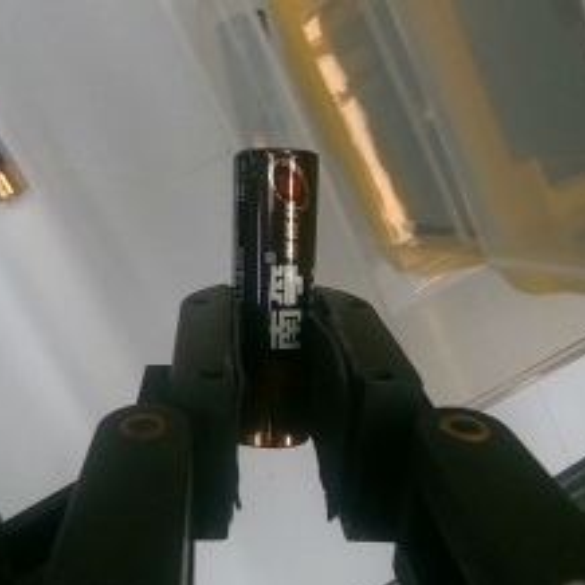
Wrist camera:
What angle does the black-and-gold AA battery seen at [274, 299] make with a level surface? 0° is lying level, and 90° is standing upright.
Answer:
3 degrees
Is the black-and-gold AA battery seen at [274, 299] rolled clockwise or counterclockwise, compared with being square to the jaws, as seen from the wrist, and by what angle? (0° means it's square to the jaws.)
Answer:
1 degree counterclockwise
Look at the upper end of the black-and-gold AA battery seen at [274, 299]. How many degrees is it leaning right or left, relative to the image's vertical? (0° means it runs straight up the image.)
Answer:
0 degrees
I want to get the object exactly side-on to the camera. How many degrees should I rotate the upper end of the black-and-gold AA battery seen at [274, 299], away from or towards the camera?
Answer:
Turn it 5 degrees away from the camera
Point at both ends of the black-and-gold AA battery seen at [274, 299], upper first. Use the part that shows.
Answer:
[275, 148] and [274, 447]
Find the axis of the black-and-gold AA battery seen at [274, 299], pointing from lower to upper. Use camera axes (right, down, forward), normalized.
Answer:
x=0.00, y=-1.00, z=-0.07
